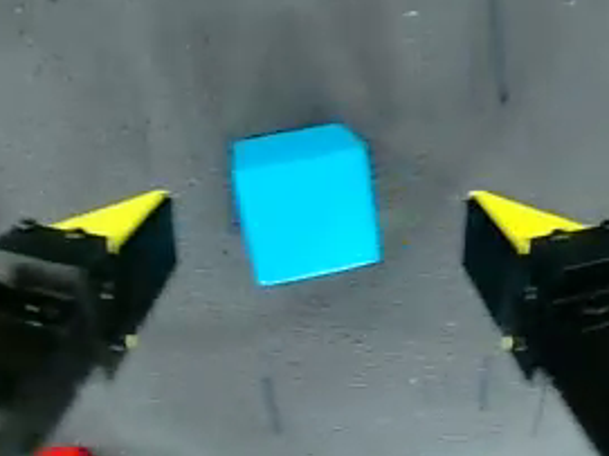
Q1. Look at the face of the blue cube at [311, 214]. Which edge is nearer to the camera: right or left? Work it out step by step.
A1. Normal (right, down, forward): [0.15, 0.40, -0.91]
Result: the left edge

